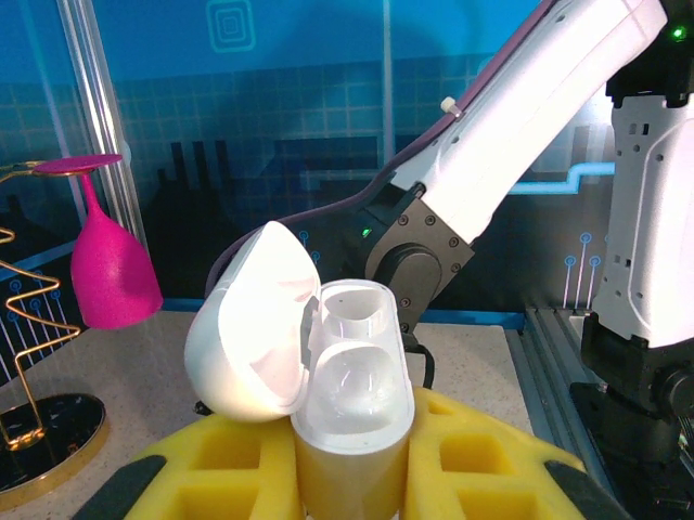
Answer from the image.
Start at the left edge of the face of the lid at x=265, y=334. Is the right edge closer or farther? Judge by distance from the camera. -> farther
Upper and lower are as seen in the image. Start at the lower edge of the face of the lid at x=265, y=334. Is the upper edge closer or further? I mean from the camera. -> further
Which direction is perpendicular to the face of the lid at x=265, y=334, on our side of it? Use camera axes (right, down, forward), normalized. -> [0.82, -0.53, -0.24]
